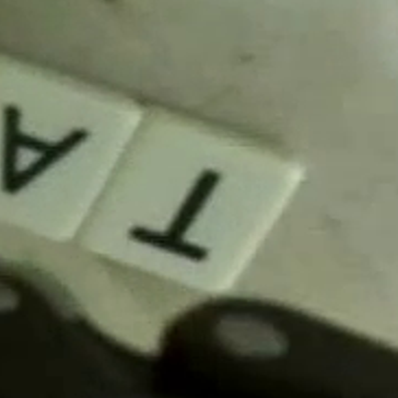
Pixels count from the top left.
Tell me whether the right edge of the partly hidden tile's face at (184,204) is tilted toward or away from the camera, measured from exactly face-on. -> Away
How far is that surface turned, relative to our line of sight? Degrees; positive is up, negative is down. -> -32
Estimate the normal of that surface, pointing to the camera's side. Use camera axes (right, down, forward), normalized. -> x=0.22, y=0.51, z=-0.83
